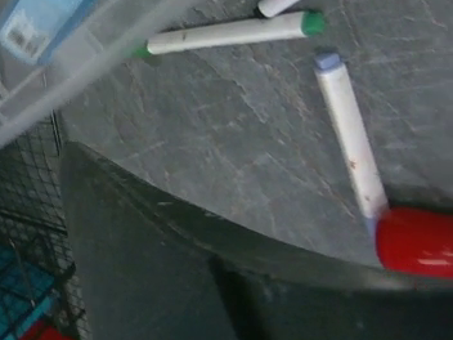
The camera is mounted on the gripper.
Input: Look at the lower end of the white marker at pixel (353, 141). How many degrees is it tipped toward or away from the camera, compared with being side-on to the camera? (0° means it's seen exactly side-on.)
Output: Away by 28 degrees
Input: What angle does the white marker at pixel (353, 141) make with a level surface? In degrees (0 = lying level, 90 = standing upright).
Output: 1 degree
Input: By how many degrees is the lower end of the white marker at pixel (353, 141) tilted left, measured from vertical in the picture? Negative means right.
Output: -17
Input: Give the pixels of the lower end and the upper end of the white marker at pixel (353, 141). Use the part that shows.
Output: (383, 235) and (326, 53)
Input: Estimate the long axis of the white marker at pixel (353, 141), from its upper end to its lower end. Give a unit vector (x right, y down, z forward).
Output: x=0.24, y=0.85, z=0.46
